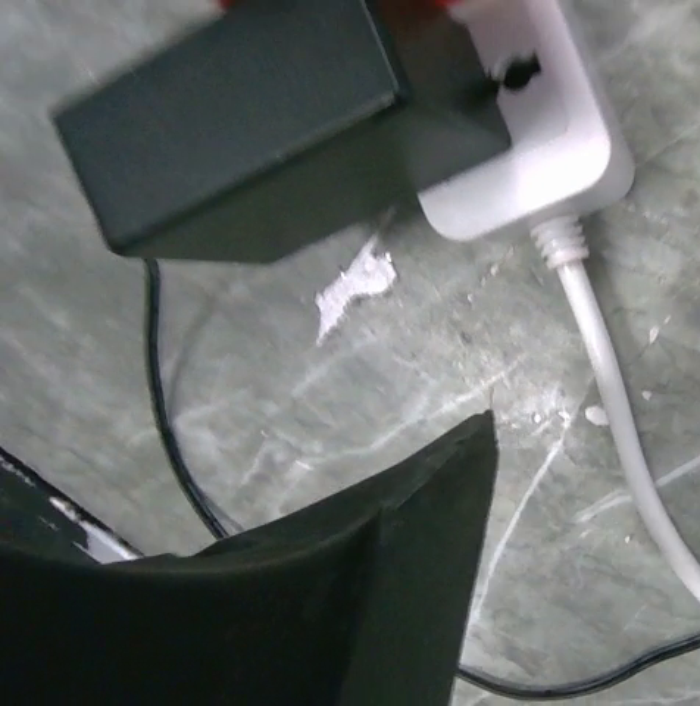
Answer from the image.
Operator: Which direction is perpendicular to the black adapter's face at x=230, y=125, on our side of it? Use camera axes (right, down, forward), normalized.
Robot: x=-0.56, y=0.14, z=-0.82
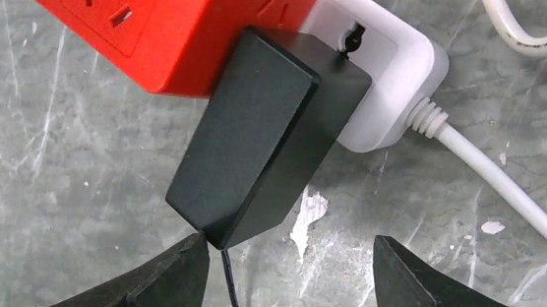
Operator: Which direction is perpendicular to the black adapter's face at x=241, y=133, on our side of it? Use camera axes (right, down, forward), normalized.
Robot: x=-0.48, y=0.10, z=-0.87
